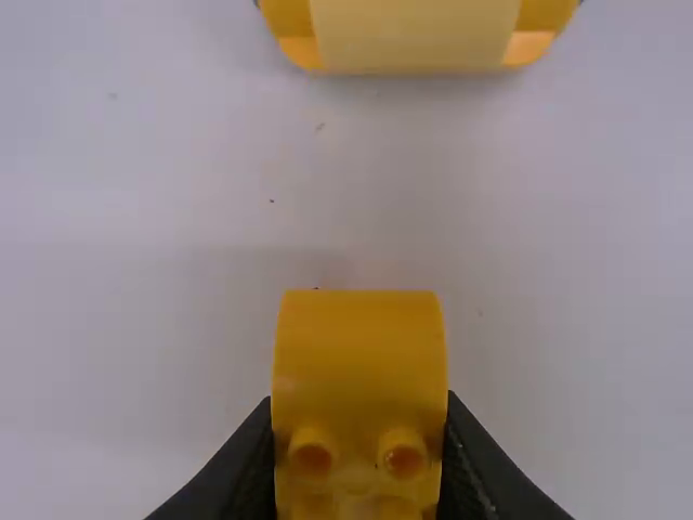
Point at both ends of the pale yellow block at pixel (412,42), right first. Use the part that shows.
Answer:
(516,39) and (313,47)
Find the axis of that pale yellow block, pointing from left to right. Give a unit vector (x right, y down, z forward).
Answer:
(1.00, 0.00, -0.10)
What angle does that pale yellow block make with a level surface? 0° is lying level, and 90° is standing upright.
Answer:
3°
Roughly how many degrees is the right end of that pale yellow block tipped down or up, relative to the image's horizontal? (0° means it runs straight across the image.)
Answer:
up by 2°
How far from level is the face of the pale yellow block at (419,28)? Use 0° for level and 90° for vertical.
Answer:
58°
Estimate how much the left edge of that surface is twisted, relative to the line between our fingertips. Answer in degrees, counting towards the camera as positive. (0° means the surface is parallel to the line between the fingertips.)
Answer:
-1
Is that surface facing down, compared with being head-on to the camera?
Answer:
yes
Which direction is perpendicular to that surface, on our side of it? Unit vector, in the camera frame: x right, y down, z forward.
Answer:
(-0.01, 0.97, -0.26)
